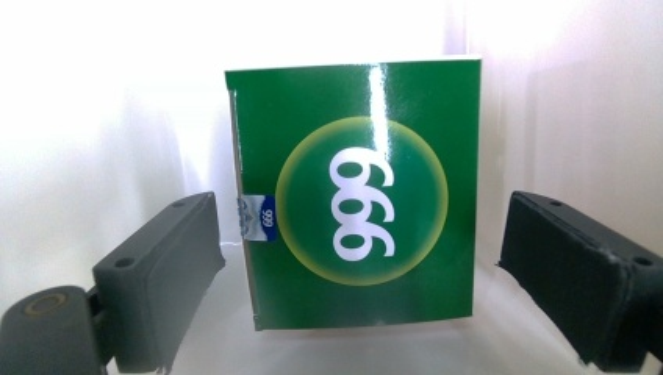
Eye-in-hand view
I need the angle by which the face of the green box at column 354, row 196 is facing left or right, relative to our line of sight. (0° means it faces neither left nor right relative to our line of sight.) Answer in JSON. {"direction": "right", "degrees": 5}
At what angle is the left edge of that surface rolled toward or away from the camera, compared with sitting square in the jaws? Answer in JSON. {"direction": "toward", "degrees": 1}
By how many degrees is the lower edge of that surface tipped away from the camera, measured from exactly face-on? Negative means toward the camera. 14
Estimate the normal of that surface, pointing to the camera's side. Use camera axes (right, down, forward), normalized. [0.02, 0.22, -0.97]
